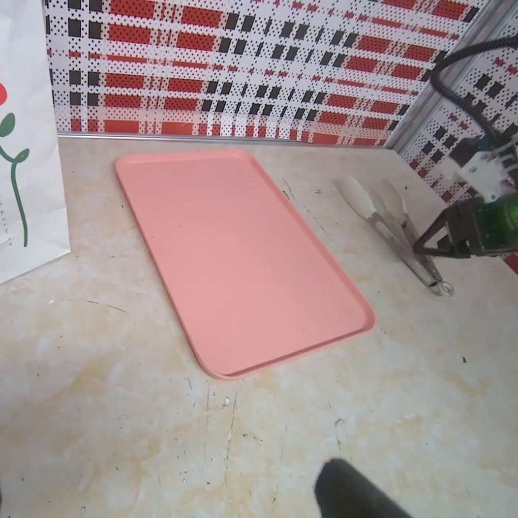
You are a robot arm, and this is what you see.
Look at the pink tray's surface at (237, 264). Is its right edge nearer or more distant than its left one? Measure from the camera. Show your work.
Normal (right, down, forward): (0.39, -0.65, -0.65)
Result: more distant
